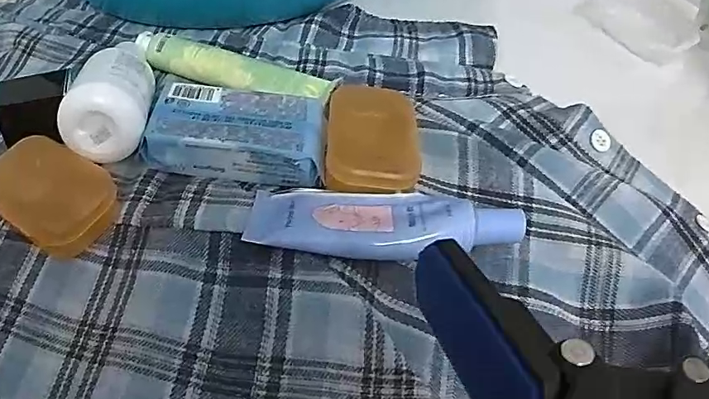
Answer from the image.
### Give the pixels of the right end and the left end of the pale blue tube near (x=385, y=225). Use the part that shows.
(x=526, y=223) and (x=243, y=220)

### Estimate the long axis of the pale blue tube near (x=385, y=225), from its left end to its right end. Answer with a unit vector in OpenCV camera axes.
x=1.00, y=0.03, z=0.03

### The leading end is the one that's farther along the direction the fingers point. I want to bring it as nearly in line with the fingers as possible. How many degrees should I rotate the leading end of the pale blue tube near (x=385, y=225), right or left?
Turn it 74° right

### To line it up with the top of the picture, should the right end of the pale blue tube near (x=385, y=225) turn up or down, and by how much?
Turn it 1° up

